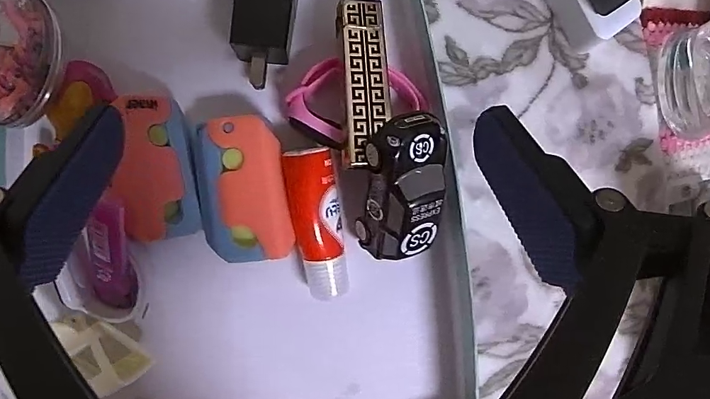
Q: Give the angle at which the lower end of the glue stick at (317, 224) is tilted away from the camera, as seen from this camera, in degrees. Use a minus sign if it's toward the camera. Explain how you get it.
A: Ends: lower (329, 298); upper (305, 149)
Axis, upper to lower (right, down, forward): x=0.15, y=0.96, z=0.25
Result: 18
